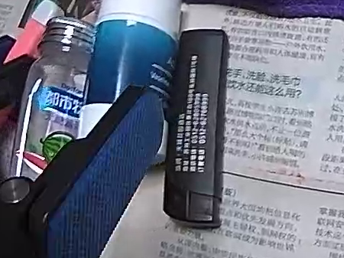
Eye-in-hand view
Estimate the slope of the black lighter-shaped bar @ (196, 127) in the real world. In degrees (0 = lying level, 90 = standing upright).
1°
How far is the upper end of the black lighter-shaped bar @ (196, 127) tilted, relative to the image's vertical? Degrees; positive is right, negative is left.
4
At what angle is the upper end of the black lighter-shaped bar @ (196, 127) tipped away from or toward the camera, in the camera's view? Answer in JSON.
{"direction": "away", "degrees": 17}
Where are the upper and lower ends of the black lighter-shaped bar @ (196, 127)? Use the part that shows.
(205, 27) and (192, 227)
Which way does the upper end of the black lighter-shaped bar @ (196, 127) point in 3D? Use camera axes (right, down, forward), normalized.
x=0.11, y=-0.96, z=0.26
